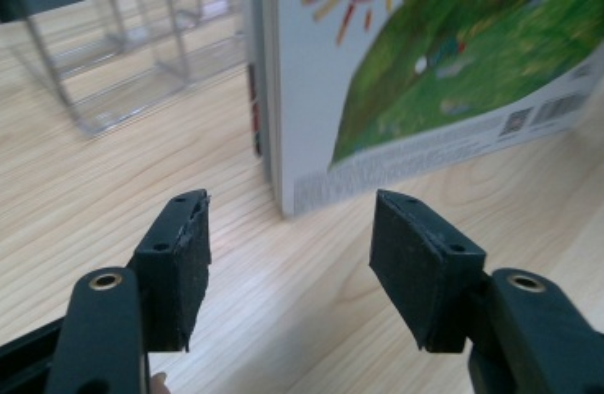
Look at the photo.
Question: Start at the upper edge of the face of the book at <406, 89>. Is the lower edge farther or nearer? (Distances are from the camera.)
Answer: farther

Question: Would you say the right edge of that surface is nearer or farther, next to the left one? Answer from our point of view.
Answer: farther

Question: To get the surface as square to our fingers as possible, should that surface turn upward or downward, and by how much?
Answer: turn it up by 22°

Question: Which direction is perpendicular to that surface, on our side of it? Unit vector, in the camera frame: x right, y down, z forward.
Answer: x=0.42, y=0.62, z=-0.66

